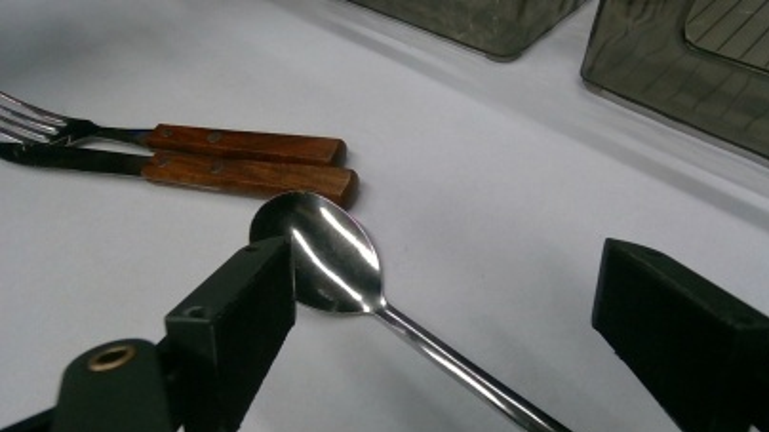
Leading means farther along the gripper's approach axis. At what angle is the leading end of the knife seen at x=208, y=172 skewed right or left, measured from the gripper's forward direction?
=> 73° left
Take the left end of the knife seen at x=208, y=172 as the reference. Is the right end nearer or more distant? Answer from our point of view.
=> nearer
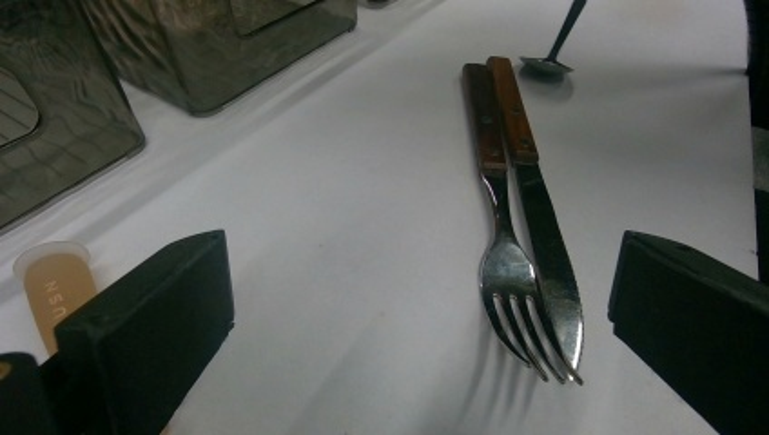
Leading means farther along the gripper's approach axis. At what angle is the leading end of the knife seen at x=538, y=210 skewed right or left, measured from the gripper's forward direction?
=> 3° right
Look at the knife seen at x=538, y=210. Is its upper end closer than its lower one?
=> no
